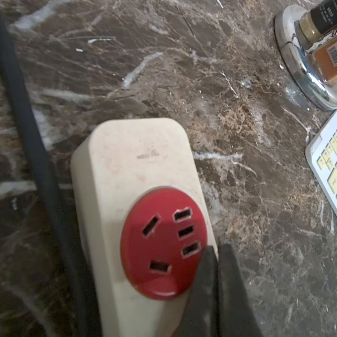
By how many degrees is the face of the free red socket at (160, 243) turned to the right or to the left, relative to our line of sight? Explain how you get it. Normal (right, down, forward): (0.37, -0.20, -0.91)
Result: right by 20°
